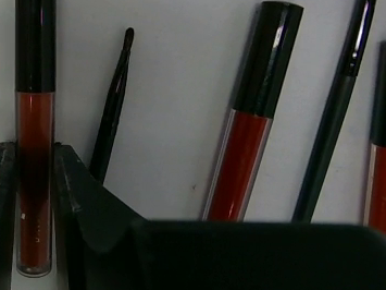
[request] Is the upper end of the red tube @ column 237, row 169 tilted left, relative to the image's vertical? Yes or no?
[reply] No.
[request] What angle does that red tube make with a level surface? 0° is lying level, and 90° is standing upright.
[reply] 1°.
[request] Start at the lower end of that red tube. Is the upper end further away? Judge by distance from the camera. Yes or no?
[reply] No.
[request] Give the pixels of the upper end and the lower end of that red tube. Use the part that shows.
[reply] column 251, row 114 and column 221, row 225
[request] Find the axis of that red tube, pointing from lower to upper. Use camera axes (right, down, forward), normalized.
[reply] x=0.24, y=-0.95, z=-0.21
